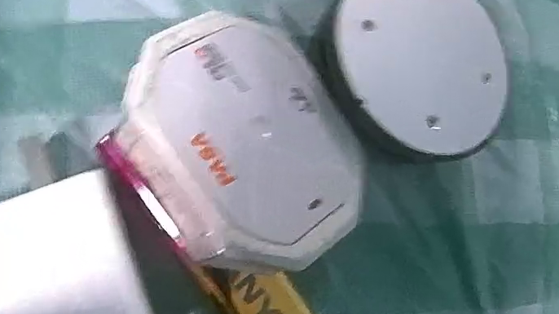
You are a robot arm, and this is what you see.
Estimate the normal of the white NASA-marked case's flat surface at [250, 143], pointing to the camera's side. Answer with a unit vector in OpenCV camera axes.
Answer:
(0.45, -0.28, -0.85)
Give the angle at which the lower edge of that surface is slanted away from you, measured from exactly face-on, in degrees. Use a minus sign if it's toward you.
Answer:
-19
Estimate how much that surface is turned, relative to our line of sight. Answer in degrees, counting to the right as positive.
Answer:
25
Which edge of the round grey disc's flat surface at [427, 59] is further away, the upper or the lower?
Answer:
Upper.
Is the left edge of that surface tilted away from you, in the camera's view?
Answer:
No.
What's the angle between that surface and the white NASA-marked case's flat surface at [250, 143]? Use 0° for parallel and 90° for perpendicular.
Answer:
17°.
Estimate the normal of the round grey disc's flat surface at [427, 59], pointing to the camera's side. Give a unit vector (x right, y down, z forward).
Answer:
(0.24, -0.12, -0.96)
